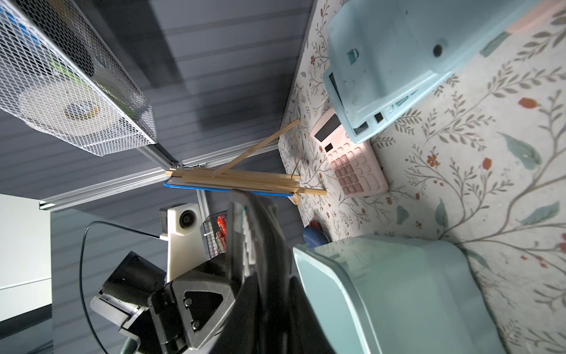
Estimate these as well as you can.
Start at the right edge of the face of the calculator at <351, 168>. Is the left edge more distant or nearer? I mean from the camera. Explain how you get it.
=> Normal (right, down, forward): x=-0.88, y=0.41, z=-0.23
Result: More distant
